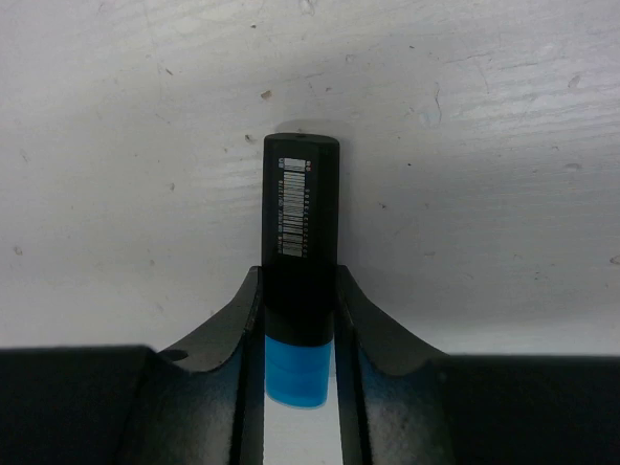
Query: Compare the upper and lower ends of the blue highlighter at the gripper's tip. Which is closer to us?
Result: Upper
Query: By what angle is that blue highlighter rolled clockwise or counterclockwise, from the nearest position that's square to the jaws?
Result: Clockwise by 2°
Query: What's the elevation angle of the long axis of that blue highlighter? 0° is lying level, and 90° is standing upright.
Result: 4°
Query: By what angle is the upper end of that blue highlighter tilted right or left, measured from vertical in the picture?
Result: Right by 1°
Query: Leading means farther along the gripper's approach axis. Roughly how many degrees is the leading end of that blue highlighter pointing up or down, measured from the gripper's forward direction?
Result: Up by 60°
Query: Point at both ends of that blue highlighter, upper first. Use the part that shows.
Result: (302, 133) and (296, 407)
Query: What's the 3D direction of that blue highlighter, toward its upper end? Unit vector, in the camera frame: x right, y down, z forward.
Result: [0.03, -0.93, -0.38]
